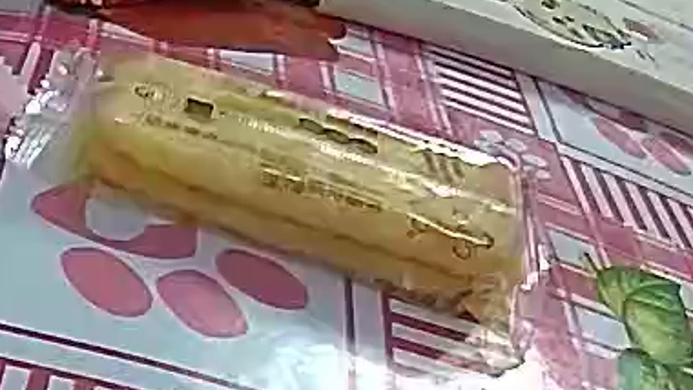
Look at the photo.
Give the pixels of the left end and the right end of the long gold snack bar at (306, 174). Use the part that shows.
(79, 102) and (527, 261)
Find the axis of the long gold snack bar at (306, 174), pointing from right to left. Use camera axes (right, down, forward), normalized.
(-0.94, -0.32, -0.09)
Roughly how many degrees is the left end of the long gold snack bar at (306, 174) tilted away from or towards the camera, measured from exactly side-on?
towards by 3°
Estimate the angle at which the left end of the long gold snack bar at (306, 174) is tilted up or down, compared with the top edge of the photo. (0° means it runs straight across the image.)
up by 20°
